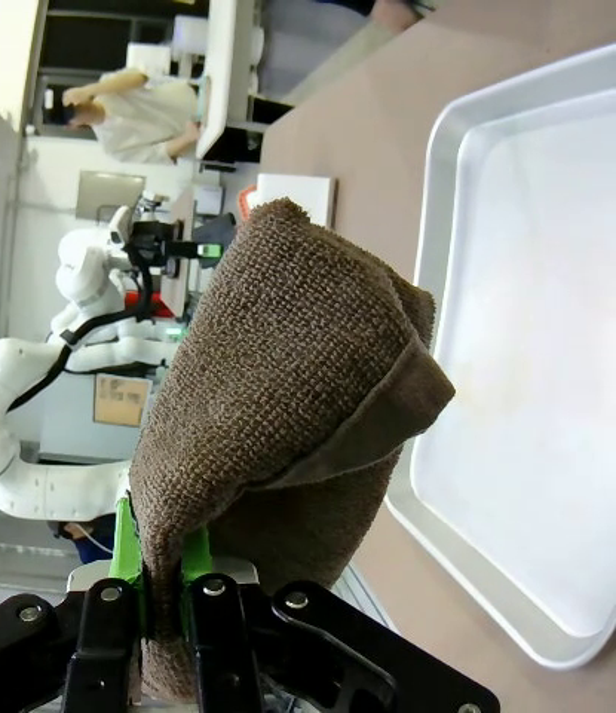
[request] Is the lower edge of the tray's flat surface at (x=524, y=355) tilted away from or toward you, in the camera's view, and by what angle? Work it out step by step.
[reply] Normal (right, down, forward): x=-0.93, y=-0.09, z=-0.36
Result: Toward by 8 degrees
